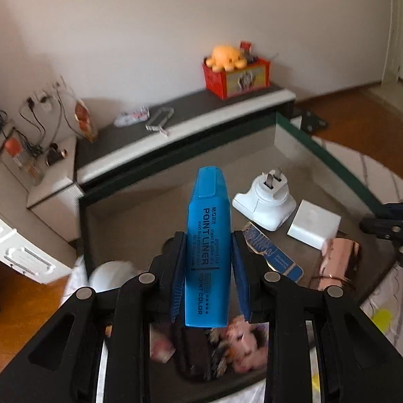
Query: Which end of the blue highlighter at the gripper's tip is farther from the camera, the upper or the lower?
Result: the upper end
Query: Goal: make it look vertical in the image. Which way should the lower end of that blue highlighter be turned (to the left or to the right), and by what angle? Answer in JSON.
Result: {"turn": "right", "degrees": 1}
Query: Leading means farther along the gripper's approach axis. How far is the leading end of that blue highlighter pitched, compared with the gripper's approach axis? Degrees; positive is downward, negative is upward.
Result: -42
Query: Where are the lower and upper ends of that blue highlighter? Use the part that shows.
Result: (206, 327) and (210, 166)
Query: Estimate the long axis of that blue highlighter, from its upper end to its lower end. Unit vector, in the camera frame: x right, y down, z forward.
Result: x=-0.04, y=0.89, z=-0.46
